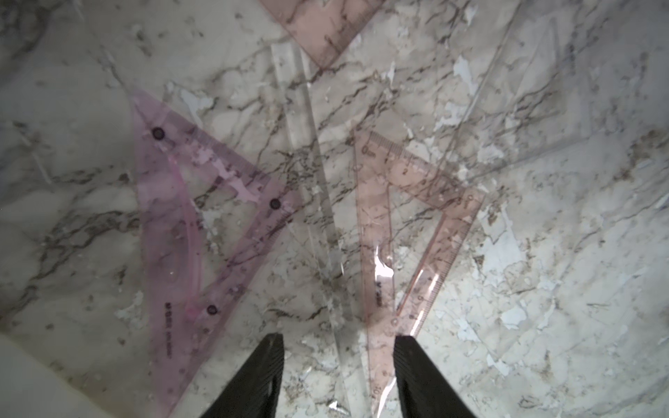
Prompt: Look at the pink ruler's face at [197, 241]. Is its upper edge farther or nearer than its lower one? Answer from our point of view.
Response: Nearer.

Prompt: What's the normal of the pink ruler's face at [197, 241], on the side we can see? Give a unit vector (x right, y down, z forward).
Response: (0.13, 0.16, -0.98)

